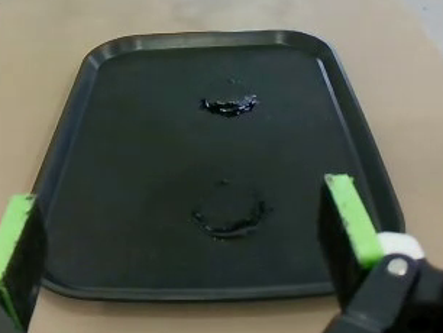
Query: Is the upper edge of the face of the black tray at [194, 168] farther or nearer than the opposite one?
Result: farther
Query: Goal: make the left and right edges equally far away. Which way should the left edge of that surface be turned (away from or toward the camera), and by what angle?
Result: turn it toward the camera by 3 deg
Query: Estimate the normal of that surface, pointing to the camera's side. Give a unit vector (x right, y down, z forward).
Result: [-0.01, -0.74, -0.67]
